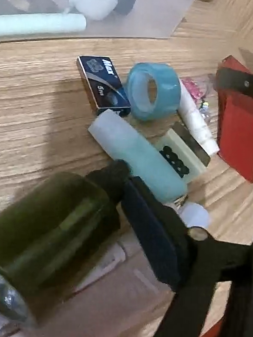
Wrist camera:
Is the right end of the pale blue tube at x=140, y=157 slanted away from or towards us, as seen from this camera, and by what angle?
Away by 5 degrees.
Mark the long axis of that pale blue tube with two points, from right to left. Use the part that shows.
x=181, y=199 and x=97, y=116
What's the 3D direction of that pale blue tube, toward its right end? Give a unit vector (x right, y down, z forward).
[0.72, 0.69, 0.08]
